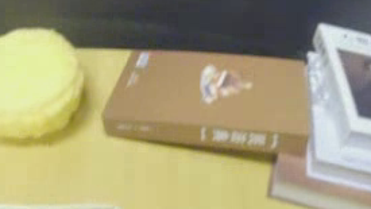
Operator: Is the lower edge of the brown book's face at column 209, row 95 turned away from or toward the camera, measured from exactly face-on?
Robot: toward
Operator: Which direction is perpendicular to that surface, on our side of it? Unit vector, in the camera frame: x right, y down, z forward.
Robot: [-0.03, -0.76, -0.64]
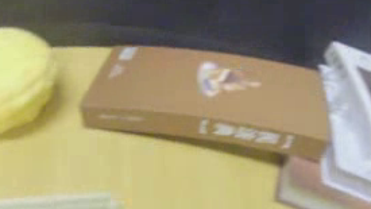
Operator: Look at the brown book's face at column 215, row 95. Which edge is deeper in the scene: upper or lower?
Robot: upper
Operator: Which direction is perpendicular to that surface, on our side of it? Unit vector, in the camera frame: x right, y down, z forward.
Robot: [0.05, -0.78, -0.62]
